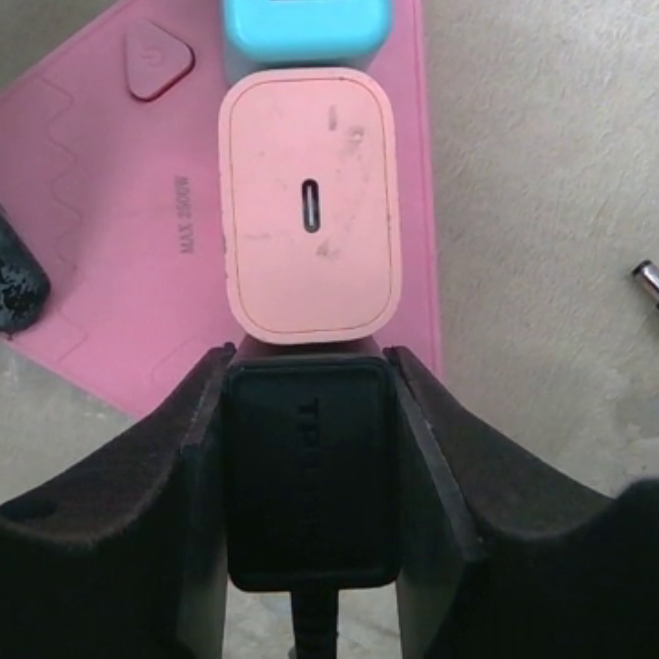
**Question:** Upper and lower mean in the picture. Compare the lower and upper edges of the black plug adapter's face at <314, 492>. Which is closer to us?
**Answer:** upper

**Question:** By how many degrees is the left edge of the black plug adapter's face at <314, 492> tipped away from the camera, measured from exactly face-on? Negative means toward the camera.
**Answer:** -2

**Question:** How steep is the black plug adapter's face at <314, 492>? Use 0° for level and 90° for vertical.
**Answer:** 8 degrees

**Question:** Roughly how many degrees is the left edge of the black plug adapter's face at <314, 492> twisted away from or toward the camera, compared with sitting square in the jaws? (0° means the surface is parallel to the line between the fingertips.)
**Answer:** toward by 2 degrees

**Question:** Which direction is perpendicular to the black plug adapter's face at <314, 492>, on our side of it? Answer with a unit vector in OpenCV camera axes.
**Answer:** [0.05, 0.13, -0.99]

